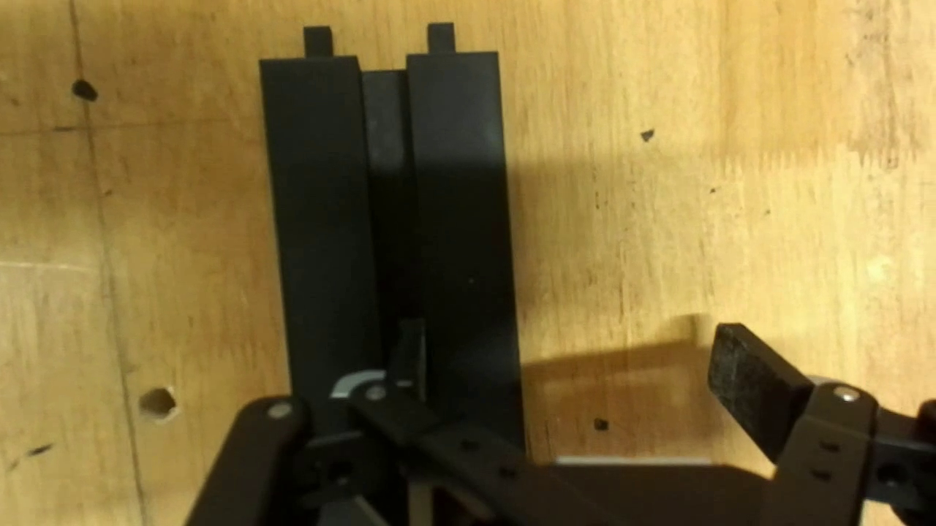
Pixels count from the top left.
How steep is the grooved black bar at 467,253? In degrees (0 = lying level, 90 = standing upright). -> 0°
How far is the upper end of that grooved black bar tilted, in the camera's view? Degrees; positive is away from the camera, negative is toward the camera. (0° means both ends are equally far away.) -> -3
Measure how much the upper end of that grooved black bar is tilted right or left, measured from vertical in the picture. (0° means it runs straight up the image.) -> left by 4°
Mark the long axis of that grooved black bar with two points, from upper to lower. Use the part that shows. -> 453,52 and 481,451
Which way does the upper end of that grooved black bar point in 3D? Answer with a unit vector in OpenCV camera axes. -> (-0.07, -1.00, -0.06)
